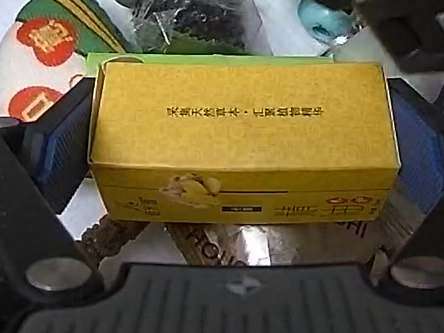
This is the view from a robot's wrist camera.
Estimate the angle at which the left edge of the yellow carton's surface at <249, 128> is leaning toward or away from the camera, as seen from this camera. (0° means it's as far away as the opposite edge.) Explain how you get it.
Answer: Normal (right, down, forward): x=-0.07, y=-0.46, z=-0.89
Result: 3° away from the camera
